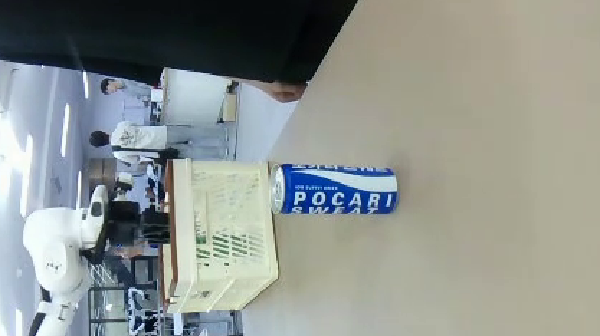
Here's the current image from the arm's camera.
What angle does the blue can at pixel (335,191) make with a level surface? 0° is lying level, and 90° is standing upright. 85 deg
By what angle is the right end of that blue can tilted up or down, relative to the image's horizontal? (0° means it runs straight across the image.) 1 deg down
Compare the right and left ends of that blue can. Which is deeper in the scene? the right end
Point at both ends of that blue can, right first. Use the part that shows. (397,192) and (272,191)
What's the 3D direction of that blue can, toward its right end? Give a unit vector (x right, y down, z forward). [0.91, 0.02, 0.41]
